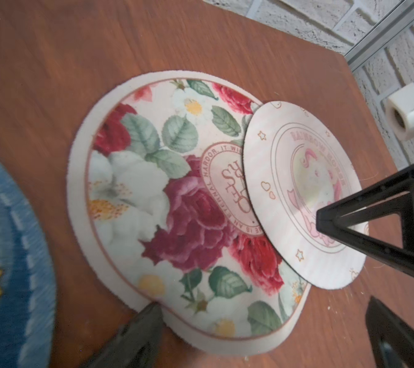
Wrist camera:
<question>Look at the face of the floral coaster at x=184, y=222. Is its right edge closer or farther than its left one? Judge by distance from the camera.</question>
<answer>farther</answer>
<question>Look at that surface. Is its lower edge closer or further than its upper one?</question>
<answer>closer</answer>
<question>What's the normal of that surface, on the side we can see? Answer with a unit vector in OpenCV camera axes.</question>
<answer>x=0.38, y=-0.35, z=-0.86</answer>
